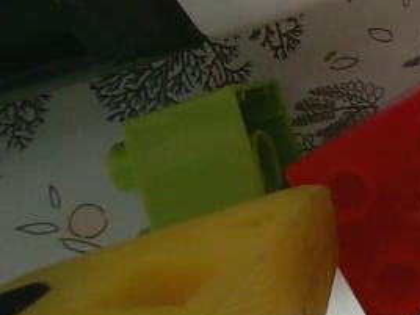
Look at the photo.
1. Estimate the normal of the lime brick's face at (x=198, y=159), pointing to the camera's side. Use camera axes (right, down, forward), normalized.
(-0.32, 0.13, -0.94)
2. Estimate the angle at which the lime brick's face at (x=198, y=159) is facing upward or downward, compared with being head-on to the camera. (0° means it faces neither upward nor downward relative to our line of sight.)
8 deg downward
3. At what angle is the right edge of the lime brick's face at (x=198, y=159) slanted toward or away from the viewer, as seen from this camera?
20 deg toward the viewer
